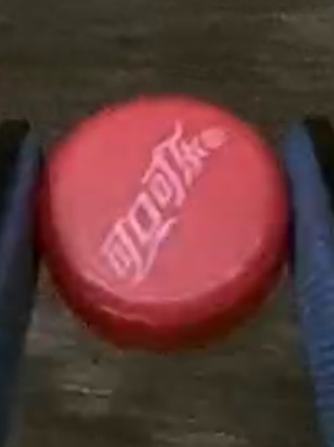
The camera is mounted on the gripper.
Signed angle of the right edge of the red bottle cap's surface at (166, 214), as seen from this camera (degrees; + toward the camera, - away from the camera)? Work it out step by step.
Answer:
Normal (right, down, forward): (0.02, -0.33, -0.94)
Result: -1
